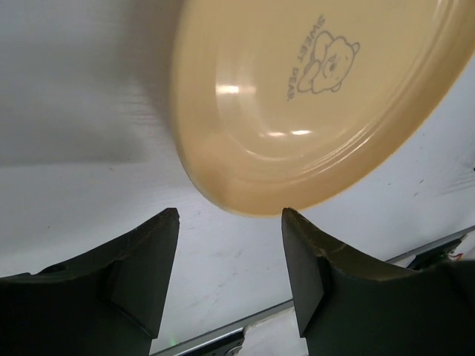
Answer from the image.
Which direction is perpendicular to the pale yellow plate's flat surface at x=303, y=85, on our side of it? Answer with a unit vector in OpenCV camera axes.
(0.45, 0.59, -0.67)
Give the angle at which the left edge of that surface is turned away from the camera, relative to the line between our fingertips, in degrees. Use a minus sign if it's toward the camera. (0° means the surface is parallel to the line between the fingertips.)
-27
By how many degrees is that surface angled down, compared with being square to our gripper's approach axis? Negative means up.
-9
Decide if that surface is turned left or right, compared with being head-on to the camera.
Right
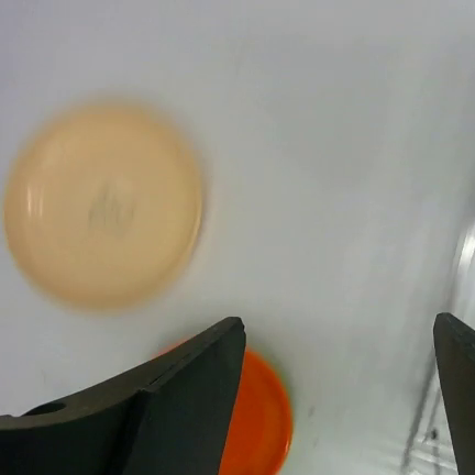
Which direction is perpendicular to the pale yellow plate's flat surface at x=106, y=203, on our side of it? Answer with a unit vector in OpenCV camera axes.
(-0.31, -0.17, -0.93)
